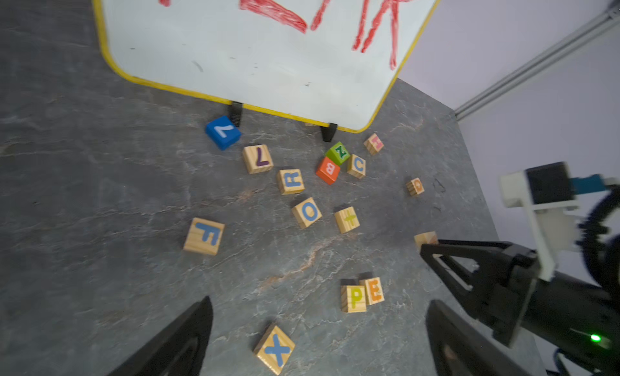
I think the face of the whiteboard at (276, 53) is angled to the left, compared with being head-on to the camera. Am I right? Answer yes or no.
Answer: No
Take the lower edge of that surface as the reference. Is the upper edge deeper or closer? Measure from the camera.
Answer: Closer
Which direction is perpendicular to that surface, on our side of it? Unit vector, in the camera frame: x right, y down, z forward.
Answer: x=0.34, y=0.68, z=-0.65
